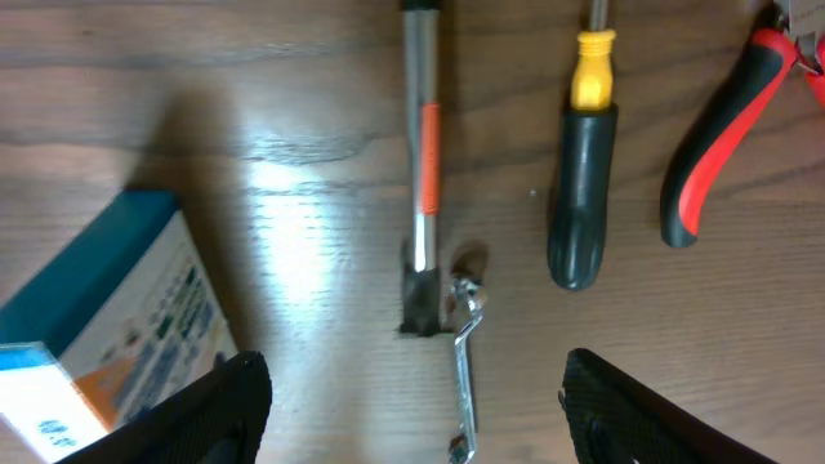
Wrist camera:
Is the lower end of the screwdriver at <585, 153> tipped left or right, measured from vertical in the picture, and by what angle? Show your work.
Ends: lower <574, 290>; upper <597, 0>
Result: 5 deg left

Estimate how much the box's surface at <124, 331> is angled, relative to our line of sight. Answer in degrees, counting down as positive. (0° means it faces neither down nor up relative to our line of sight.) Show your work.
Normal (right, down, forward): x=1.00, y=-0.09, z=0.01
Result: -3

